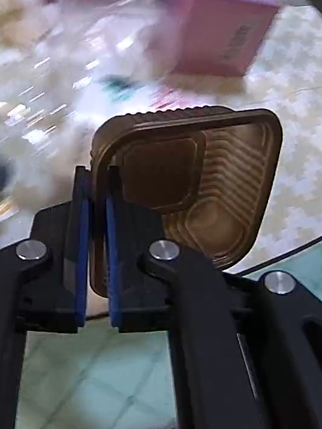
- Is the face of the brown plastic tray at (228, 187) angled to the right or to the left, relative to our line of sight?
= left
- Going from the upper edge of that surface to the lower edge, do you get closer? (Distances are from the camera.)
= no
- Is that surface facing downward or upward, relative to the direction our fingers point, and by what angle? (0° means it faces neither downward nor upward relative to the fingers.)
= 4 degrees up
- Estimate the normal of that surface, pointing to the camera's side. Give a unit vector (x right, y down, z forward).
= (-0.48, 0.41, -0.78)
